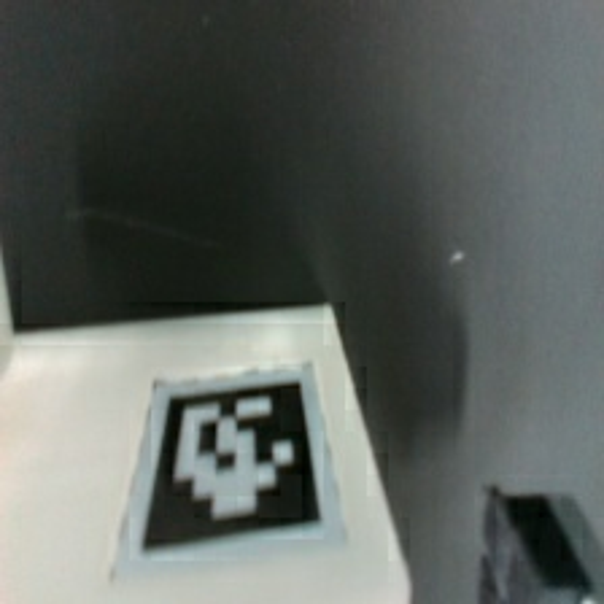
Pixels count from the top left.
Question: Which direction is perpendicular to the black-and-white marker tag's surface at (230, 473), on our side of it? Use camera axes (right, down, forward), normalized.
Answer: [-0.01, -0.92, -0.40]

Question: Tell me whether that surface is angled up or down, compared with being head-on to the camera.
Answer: Up.

